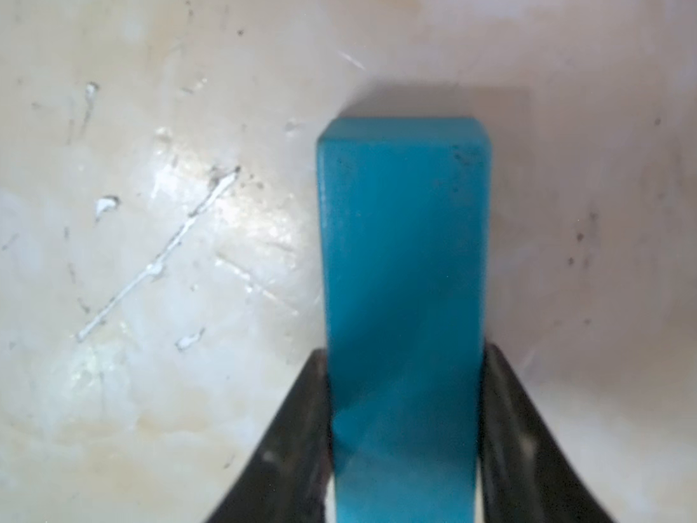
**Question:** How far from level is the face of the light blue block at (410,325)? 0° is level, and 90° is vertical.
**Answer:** 3°.

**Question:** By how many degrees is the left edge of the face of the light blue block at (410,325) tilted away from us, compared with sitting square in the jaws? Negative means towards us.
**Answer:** 0

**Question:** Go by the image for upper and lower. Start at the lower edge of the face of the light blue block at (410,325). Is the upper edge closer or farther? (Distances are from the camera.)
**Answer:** Closer.

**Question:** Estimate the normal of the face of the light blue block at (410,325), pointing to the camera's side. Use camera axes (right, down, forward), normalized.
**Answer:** [-0.13, 0.46, -0.88]

